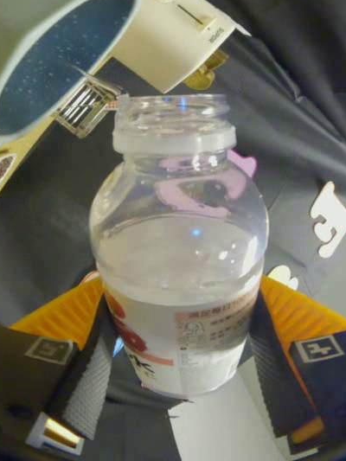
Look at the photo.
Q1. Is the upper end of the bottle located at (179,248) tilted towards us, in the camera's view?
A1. Yes

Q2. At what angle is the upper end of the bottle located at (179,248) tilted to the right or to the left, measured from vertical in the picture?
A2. Left by 3°

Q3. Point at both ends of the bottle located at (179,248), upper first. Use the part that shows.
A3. (173,93) and (190,397)

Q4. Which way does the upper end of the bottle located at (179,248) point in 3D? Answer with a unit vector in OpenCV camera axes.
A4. x=-0.04, y=-0.95, z=-0.29

